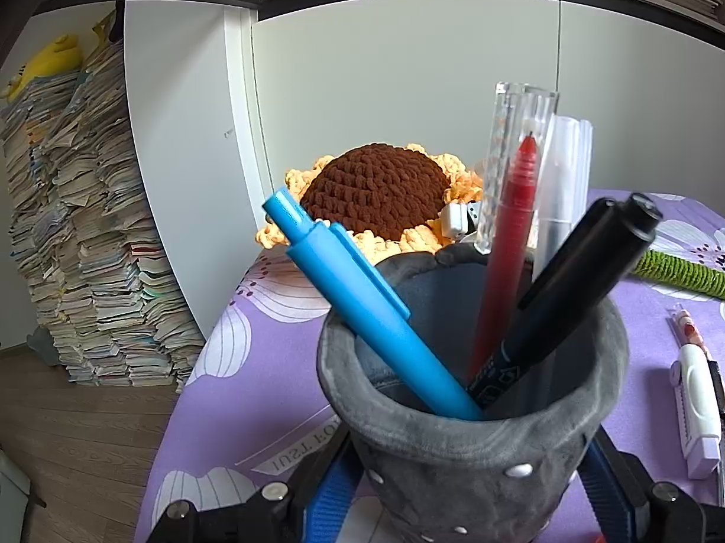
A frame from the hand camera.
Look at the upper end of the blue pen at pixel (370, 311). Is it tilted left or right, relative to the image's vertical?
Left
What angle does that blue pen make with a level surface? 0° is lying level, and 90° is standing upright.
61°
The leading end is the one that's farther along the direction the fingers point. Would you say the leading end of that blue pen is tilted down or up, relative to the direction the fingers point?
Down
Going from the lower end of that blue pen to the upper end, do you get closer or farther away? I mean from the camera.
Closer
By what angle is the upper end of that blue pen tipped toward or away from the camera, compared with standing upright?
Away from the camera by 12°
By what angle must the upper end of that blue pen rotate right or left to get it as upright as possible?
Turn it right by 27°
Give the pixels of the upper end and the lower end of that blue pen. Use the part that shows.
(276, 191) and (472, 427)
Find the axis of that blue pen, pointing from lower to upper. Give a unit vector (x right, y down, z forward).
x=-0.60, y=-0.76, z=-0.24
